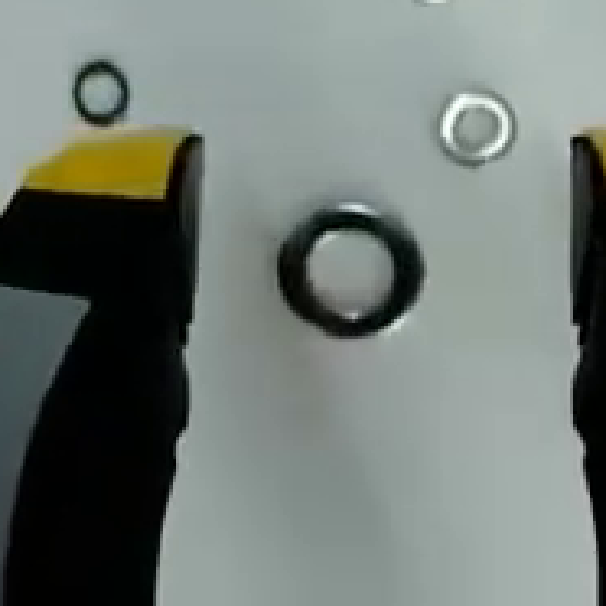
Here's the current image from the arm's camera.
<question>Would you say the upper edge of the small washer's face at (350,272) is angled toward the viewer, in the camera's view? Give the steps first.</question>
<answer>Normal (right, down, forward): [-0.16, 0.19, -0.97]
Result: Yes</answer>
